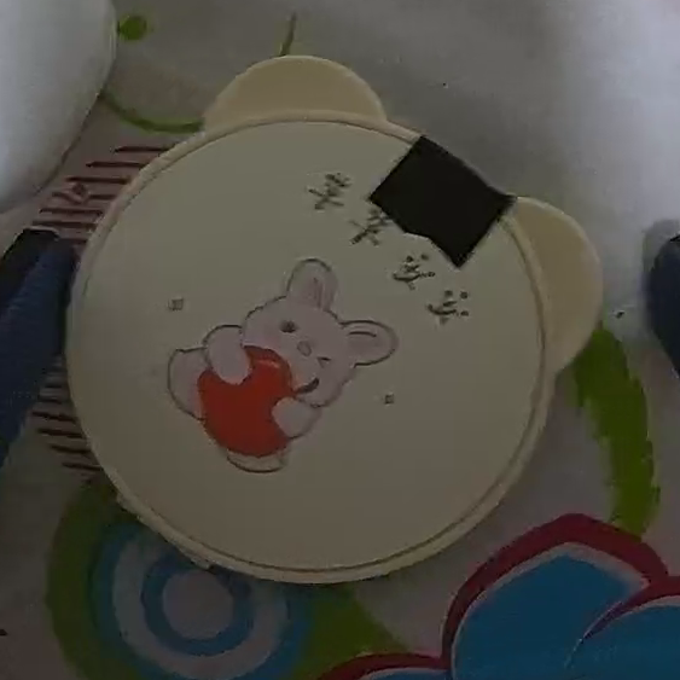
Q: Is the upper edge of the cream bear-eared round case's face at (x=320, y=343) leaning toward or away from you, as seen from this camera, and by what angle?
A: toward me by 3°
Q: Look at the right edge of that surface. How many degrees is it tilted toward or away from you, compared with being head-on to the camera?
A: toward me by 3°
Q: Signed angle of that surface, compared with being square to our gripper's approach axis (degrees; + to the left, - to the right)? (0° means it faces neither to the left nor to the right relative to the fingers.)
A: 0
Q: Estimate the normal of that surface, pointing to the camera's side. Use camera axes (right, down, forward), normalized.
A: [-0.03, 0.05, -1.00]
